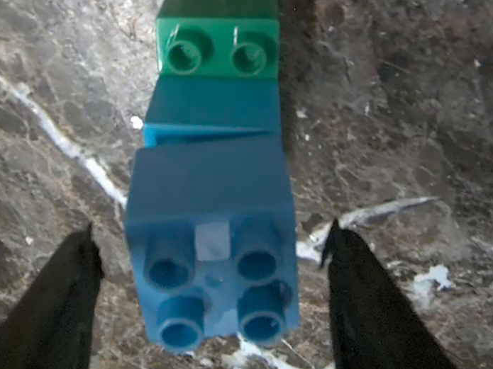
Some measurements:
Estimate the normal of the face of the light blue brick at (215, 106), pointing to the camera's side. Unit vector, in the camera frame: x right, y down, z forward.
x=0.03, y=-0.64, z=-0.77
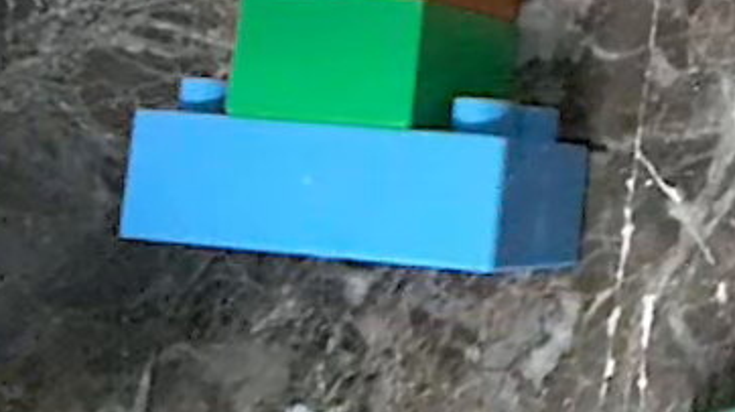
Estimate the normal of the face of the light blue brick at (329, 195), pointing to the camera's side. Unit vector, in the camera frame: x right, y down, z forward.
x=-0.52, y=-0.03, z=-0.85
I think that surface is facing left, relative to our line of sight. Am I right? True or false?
true
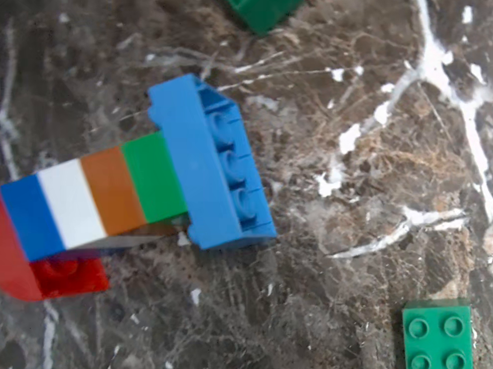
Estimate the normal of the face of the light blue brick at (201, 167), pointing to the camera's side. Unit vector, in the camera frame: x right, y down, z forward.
x=-0.49, y=-0.10, z=-0.87
